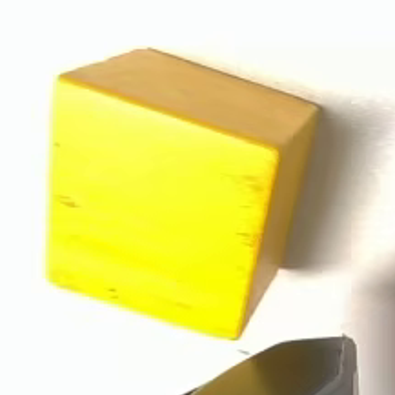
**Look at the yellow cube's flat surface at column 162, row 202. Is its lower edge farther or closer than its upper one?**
farther

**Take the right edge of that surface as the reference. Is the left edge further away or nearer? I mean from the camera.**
further away

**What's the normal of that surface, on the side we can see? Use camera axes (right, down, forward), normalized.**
x=-0.31, y=0.29, z=-0.90

